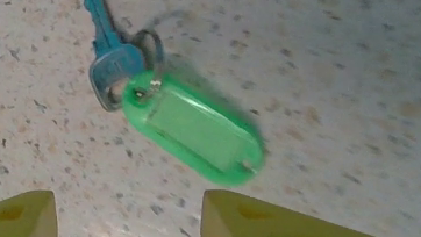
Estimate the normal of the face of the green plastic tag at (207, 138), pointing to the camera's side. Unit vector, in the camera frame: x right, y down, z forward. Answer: [-0.30, 0.26, -0.92]
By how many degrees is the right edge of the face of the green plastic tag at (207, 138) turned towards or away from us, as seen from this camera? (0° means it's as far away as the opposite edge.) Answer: 19 deg towards
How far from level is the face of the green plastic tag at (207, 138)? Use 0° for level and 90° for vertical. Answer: 4 deg
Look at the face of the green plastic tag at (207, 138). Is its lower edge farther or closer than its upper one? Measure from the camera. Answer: farther
